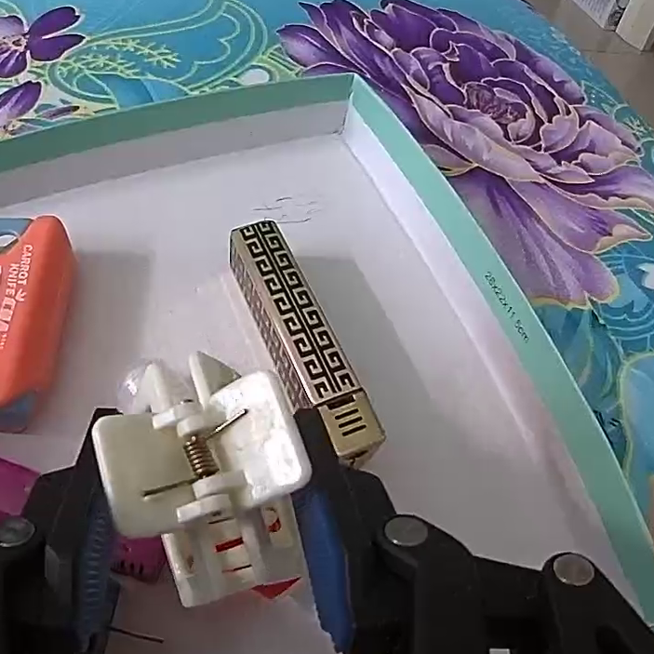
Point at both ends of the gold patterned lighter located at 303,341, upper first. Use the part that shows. 242,224 and 362,459
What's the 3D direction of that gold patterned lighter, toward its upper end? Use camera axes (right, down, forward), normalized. [-0.44, -0.80, 0.40]
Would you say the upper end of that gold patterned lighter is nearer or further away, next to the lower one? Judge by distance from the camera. further away
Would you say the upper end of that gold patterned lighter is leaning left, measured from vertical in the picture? yes
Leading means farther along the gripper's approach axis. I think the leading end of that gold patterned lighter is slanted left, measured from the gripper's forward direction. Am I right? yes
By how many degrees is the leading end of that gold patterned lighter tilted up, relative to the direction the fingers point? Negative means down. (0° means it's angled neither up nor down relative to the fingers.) 39
